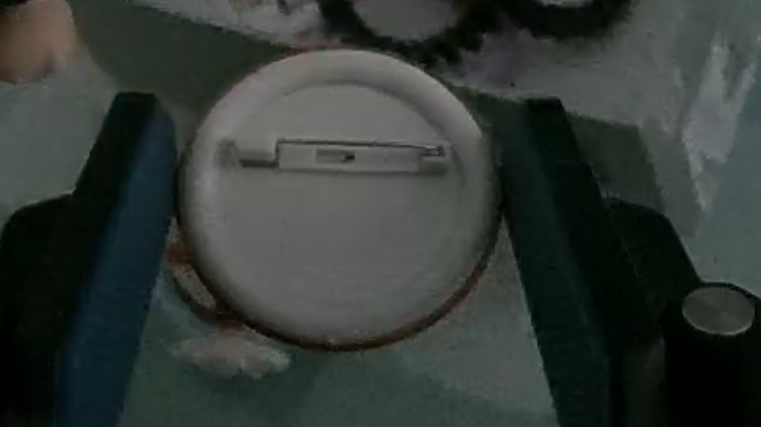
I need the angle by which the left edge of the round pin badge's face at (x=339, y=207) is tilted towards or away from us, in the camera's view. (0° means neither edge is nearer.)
3° towards.
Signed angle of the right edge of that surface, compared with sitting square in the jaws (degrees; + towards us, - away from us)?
-3
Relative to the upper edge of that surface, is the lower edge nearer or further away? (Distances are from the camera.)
Nearer.
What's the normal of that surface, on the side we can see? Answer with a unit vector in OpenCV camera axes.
[0.08, -0.28, -0.96]
